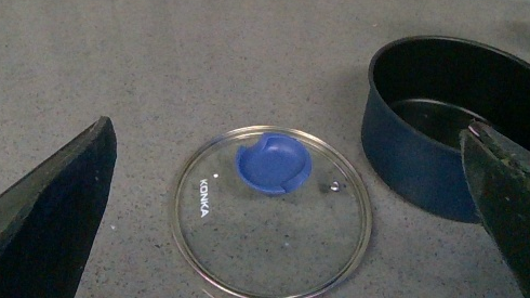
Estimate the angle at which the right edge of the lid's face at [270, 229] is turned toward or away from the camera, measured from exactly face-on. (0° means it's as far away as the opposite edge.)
4° away
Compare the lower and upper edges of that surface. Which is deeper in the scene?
upper
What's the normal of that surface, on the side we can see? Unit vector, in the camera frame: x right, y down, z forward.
x=0.05, y=-0.70, z=-0.71
